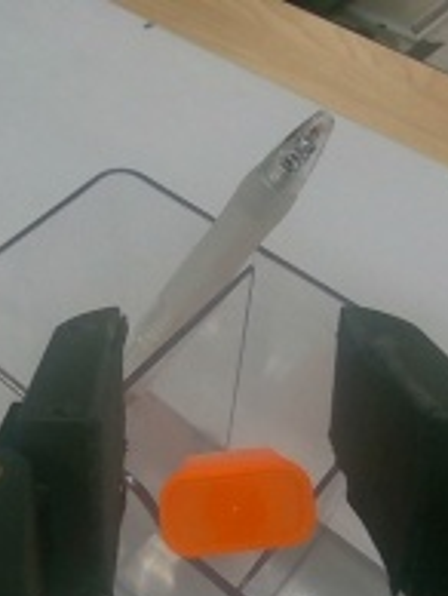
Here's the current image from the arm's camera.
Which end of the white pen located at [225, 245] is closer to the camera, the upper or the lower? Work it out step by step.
Ends: lower [128, 365]; upper [331, 116]
Axis, upper to lower (right, down, forward): (-0.59, 0.68, 0.45)
Result: Upper.
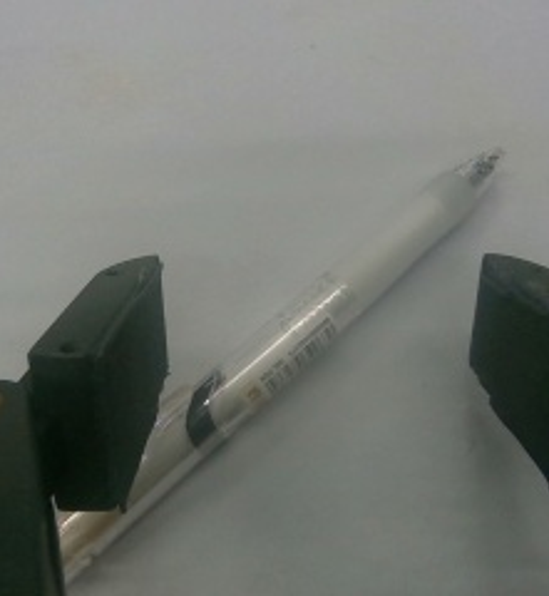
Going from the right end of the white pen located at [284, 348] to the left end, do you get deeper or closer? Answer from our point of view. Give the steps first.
Ends: left [55, 562]; right [498, 148]
Axis, right to left (right, down, forward): (-0.72, 0.64, -0.28)
Result: Closer.
